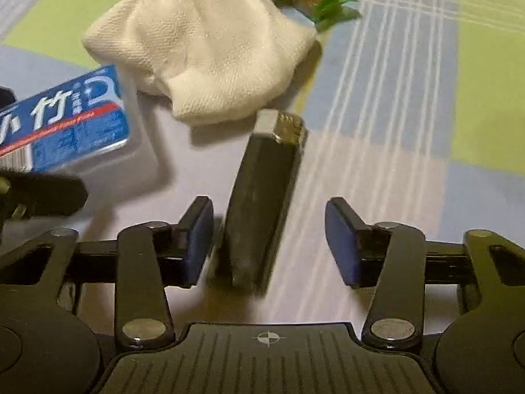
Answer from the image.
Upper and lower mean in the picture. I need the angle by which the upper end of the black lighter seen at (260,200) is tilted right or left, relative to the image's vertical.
14 degrees right
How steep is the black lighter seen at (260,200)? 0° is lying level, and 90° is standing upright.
0 degrees
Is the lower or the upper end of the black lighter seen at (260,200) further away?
upper
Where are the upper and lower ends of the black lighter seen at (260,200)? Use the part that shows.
(282,111) and (237,289)
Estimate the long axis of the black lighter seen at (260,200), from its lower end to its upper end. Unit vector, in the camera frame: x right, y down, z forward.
[0.22, -0.90, 0.36]
